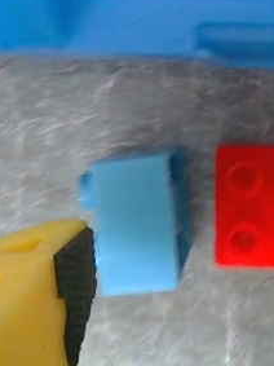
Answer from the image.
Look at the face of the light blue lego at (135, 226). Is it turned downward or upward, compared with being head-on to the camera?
down
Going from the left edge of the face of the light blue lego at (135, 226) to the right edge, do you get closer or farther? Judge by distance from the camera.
closer
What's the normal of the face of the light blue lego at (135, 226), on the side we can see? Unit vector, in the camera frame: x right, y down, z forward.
[-0.19, 0.14, -0.97]
